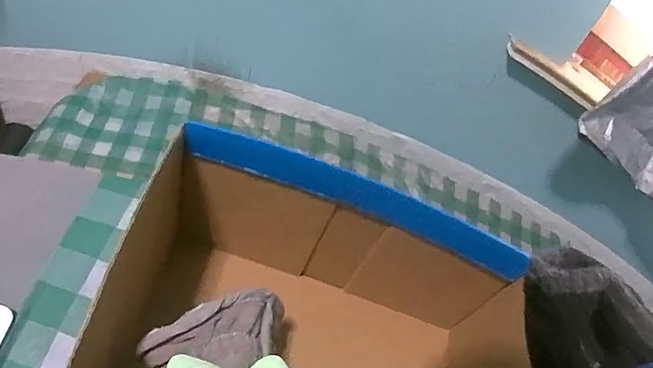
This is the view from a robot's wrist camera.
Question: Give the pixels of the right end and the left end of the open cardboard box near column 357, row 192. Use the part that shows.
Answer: column 523, row 272 and column 180, row 136

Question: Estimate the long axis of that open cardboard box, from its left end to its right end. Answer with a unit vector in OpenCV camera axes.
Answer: (0.94, 0.33, 0.10)

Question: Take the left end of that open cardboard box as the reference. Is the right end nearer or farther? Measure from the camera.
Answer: Farther.

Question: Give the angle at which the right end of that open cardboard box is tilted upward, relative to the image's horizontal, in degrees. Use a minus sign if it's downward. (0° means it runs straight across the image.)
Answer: -22

